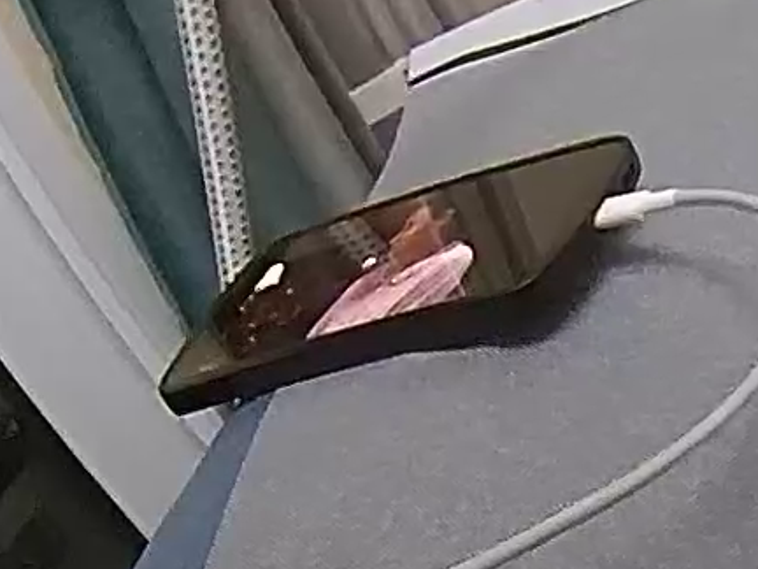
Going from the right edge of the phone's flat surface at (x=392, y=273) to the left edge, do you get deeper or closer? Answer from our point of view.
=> deeper
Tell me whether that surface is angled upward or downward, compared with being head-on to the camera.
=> up
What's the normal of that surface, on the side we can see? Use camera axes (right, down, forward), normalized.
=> (-0.51, -0.77, -0.39)
